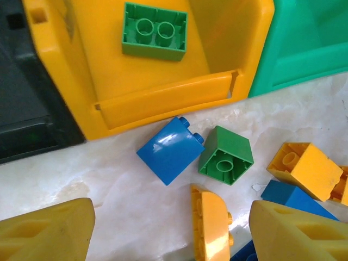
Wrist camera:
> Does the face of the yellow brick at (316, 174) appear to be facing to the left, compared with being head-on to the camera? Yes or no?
no
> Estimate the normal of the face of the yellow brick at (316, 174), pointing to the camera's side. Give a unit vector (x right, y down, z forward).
x=0.18, y=-0.06, z=-0.98
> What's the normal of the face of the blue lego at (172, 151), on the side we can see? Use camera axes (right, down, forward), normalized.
x=0.18, y=-0.05, z=-0.98
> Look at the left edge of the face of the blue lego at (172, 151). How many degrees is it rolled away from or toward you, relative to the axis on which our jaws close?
toward me by 10 degrees
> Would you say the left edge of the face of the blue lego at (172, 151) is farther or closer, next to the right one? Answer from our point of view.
closer
